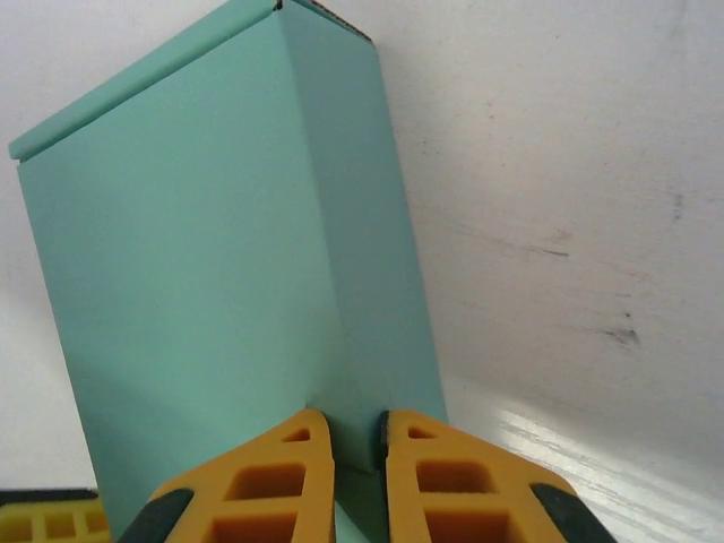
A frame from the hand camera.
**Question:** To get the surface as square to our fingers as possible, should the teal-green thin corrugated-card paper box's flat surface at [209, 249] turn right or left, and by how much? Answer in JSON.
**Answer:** {"turn": "right", "degrees": 29}

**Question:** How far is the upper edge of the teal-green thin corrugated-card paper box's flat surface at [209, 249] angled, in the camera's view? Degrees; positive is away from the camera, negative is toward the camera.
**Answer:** -12

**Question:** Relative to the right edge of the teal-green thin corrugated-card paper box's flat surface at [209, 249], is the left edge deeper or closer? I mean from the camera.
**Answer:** deeper

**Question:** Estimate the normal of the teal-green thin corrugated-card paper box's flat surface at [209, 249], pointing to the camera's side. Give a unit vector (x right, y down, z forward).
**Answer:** (-0.47, 0.18, -0.86)

